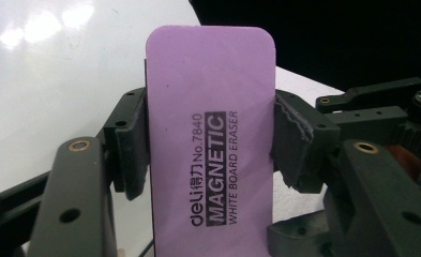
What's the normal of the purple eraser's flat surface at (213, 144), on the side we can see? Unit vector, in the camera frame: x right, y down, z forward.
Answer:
x=0.19, y=0.05, z=-0.98
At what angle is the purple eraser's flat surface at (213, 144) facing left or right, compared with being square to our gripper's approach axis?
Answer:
7° right
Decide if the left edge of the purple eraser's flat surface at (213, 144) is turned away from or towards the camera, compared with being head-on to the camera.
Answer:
towards
